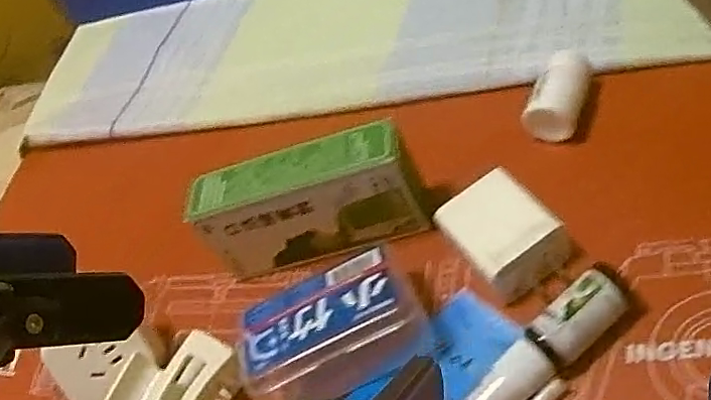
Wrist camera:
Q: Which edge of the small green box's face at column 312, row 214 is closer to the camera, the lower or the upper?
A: Upper
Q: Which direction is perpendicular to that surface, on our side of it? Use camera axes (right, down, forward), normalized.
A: x=-0.01, y=0.72, z=-0.69
